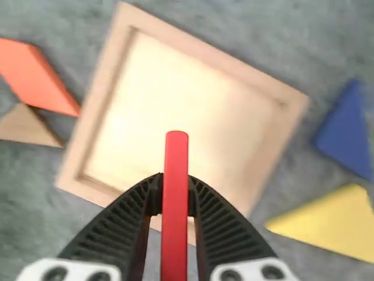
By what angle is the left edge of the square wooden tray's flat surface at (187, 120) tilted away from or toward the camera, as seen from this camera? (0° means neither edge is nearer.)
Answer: 5° away from the camera
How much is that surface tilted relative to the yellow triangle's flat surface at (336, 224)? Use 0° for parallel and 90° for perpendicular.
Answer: 3°
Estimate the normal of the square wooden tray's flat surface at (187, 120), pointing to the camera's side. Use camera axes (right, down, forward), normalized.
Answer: (-0.08, 0.19, -0.98)
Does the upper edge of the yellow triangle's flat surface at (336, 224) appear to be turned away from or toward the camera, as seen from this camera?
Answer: Toward the camera
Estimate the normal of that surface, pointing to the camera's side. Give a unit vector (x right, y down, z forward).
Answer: (-0.03, 0.22, -0.98)
